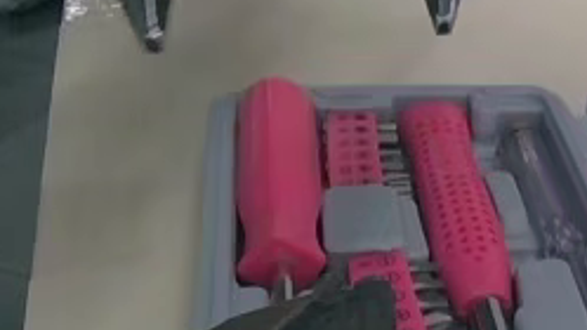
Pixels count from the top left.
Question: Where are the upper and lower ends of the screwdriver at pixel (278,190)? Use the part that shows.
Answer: (277,79) and (280,300)

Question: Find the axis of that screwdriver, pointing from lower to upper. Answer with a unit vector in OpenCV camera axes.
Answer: [-0.01, -0.62, 0.79]

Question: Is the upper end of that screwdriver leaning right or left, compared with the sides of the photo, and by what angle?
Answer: 1 deg left.

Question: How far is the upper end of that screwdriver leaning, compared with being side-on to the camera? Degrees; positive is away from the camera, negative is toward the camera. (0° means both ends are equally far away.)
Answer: 51

